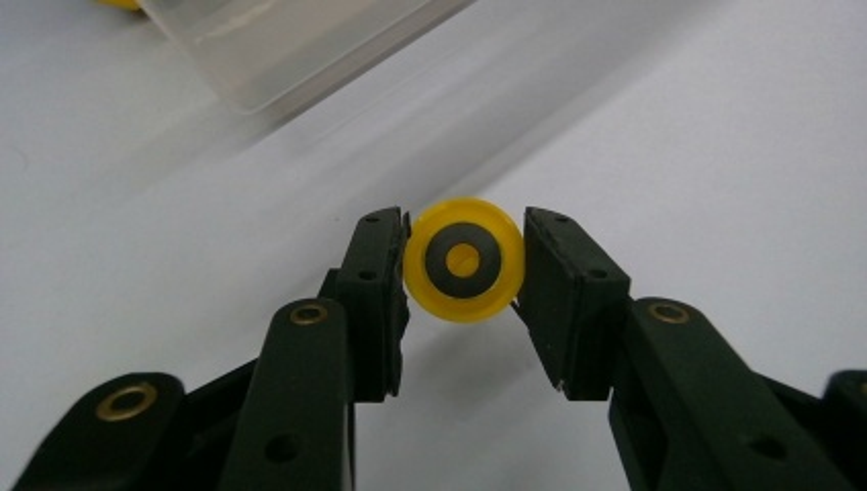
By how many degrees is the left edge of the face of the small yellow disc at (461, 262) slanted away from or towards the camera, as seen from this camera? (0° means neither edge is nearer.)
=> away by 2°
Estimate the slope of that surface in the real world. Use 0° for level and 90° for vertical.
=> 22°
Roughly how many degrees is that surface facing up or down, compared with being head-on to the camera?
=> down by 6°
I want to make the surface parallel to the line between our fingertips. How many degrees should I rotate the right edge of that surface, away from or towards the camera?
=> turn it away from the camera by 6°
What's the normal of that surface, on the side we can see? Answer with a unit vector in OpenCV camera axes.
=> [-0.10, 0.07, -0.99]
